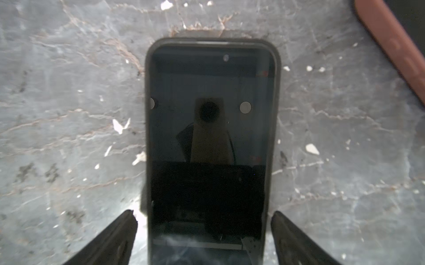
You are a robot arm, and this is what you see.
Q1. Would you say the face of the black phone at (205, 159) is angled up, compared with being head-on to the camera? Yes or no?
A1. no

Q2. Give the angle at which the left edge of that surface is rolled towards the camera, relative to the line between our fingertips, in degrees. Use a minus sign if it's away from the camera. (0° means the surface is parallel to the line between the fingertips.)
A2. -1

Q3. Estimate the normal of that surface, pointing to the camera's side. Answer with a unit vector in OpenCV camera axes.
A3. (0.02, 0.11, -0.99)

